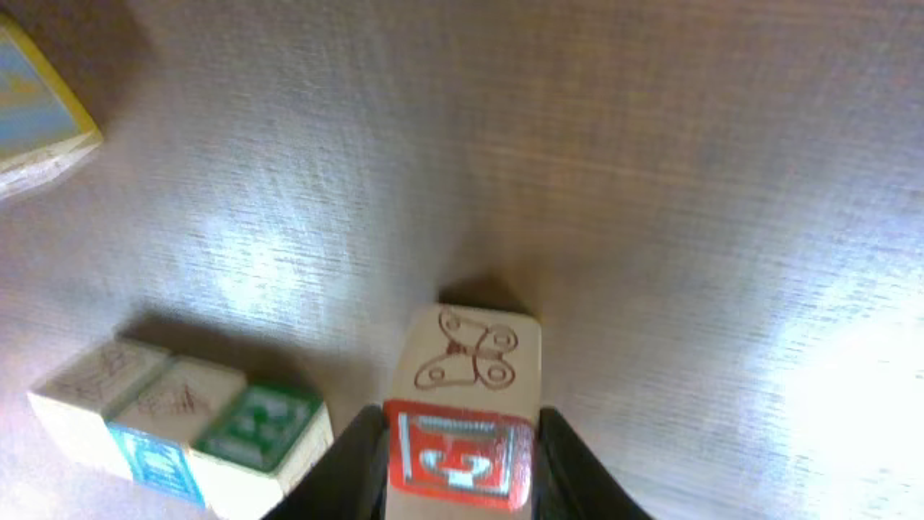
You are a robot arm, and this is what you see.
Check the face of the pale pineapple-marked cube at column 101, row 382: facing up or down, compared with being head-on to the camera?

up

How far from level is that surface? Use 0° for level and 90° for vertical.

89°

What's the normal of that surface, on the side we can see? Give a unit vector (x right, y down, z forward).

(0.01, -0.85, -0.53)

